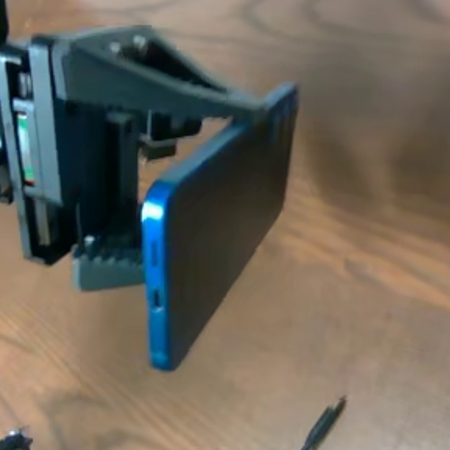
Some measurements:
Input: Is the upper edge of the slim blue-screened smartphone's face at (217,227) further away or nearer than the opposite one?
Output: Nearer.
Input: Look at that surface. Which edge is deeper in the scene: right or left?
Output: Right.
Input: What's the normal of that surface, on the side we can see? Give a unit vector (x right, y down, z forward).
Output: x=0.92, y=0.21, z=-0.34
